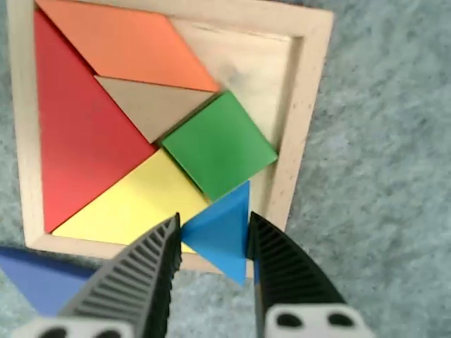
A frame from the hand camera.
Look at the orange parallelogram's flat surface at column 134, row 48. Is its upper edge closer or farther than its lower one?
Closer.
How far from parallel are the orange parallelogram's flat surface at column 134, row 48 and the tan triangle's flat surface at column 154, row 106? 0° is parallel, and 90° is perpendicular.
3°.
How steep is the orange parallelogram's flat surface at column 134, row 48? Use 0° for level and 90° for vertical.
5°.
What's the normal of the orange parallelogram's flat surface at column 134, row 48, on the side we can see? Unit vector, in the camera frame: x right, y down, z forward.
x=0.03, y=0.51, z=-0.86
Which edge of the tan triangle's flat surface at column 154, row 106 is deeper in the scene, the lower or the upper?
Lower.
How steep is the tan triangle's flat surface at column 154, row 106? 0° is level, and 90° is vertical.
1°.
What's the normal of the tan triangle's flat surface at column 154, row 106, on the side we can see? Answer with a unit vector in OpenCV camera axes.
x=0.05, y=0.46, z=-0.89
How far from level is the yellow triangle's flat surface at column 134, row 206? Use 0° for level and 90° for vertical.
2°.
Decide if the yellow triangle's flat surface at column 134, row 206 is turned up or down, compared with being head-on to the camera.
Down.
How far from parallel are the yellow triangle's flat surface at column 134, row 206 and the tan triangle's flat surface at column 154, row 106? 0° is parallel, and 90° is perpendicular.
1°.
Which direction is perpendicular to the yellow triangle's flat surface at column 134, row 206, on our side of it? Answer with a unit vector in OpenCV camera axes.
x=0.04, y=0.44, z=-0.90
